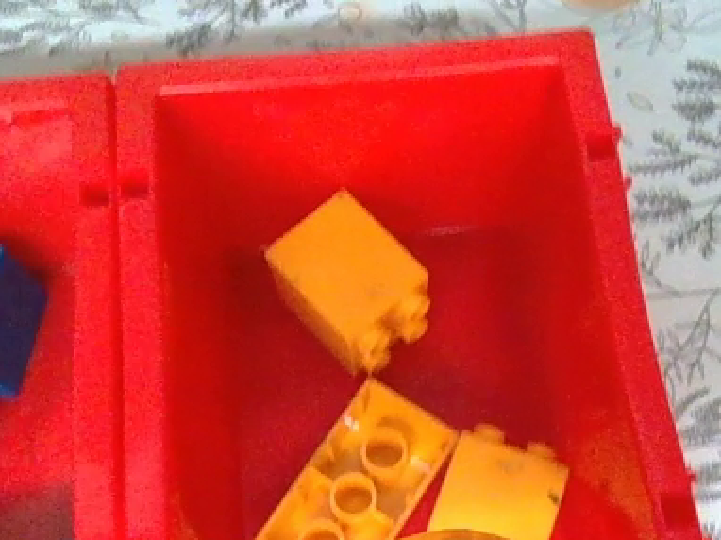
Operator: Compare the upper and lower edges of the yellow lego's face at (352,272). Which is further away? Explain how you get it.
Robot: Normal (right, down, forward): (-0.04, -0.43, -0.90)
Result: upper
